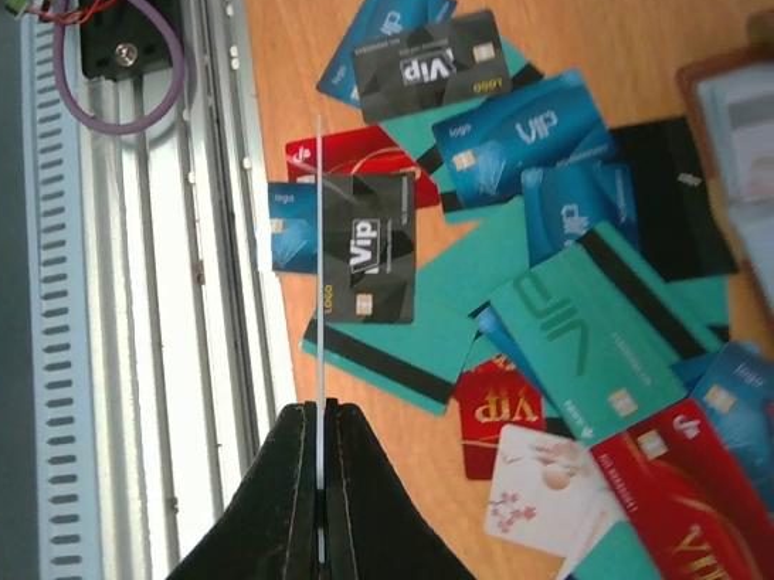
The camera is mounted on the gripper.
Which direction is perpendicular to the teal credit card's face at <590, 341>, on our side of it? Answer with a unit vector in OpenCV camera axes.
[-0.10, -0.18, -0.98]

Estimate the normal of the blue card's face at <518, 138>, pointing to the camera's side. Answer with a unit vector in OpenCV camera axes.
[-0.10, -0.09, -0.99]

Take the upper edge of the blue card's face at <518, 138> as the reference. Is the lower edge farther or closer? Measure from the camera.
Closer.

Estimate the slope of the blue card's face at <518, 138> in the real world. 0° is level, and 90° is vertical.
0°.

